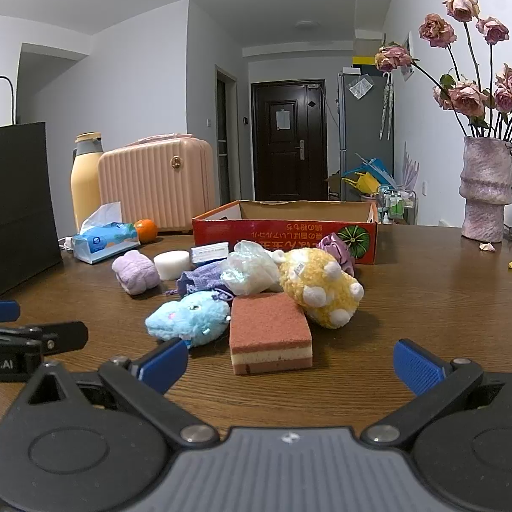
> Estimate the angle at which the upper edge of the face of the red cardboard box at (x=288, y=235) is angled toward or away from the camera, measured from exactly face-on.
18° toward.
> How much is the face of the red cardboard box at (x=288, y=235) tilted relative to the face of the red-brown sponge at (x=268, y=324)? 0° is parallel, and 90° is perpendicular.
88°.
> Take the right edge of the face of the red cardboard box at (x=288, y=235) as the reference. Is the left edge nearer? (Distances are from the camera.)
No.
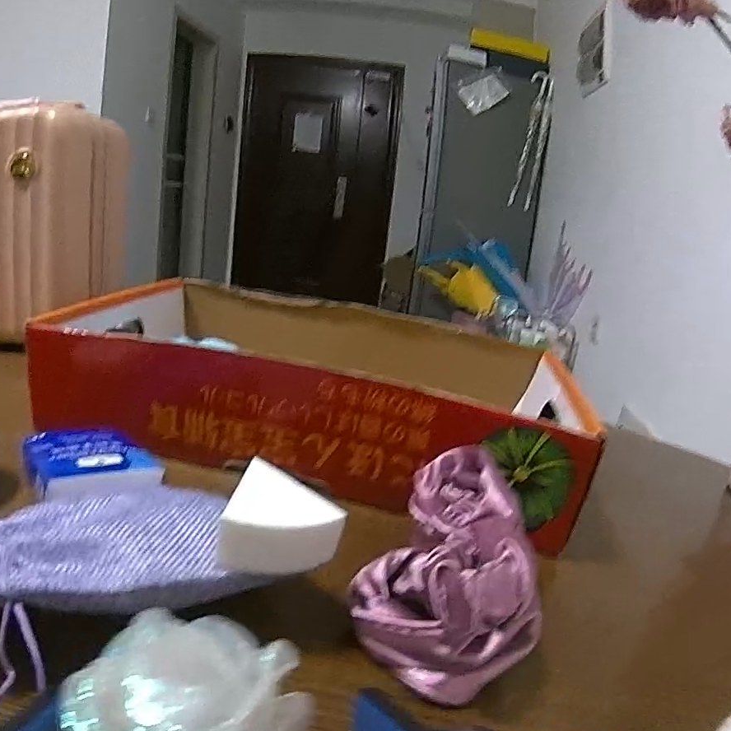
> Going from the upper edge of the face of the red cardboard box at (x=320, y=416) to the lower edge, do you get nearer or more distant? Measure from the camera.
More distant.
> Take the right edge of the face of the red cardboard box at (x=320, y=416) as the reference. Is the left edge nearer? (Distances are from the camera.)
No.
